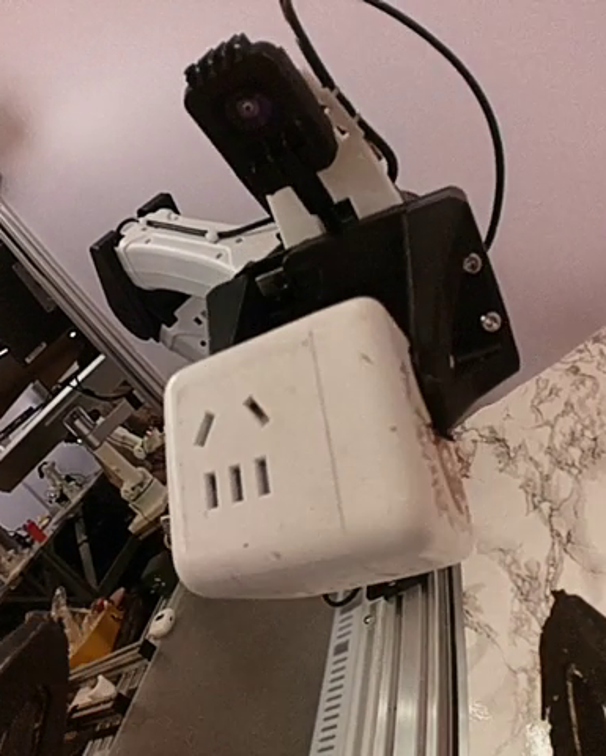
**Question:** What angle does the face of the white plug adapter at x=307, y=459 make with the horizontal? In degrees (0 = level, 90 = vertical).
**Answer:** 45 degrees.

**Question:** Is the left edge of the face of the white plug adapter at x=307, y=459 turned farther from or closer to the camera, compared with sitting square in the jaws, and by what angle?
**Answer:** 26 degrees farther from the camera.

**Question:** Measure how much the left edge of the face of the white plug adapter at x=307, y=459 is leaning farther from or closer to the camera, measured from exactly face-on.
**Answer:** 26 degrees farther from the camera.

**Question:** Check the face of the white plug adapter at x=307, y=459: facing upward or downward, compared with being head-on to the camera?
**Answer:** Upward.

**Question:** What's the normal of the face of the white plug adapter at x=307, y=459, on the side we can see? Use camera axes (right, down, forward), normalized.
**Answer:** [-0.43, -0.34, -0.84]

